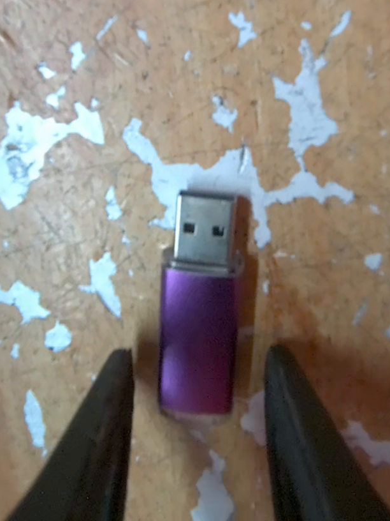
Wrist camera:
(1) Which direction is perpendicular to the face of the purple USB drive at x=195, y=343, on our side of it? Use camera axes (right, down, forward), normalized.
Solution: x=-0.10, y=0.45, z=-0.89
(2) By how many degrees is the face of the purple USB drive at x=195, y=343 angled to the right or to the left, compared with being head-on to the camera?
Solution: Left by 7 degrees.
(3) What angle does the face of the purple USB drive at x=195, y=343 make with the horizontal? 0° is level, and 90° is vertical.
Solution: 1 degree.
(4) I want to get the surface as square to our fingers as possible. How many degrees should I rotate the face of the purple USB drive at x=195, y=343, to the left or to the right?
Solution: Turn it right by 5 degrees.
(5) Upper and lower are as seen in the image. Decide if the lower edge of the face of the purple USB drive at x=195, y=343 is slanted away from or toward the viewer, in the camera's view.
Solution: Away.
